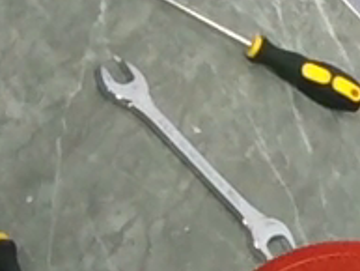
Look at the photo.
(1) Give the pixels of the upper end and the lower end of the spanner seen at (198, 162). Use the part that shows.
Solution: (103, 64) and (287, 255)
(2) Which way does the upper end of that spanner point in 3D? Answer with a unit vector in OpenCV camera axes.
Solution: (-0.68, -0.73, 0.04)
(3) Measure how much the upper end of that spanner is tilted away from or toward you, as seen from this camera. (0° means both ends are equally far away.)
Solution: 0 degrees
